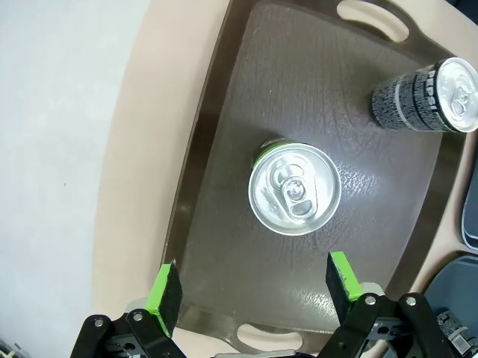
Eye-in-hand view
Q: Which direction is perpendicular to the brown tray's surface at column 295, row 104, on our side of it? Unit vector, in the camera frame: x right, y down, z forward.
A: (-0.03, 0.18, -0.98)
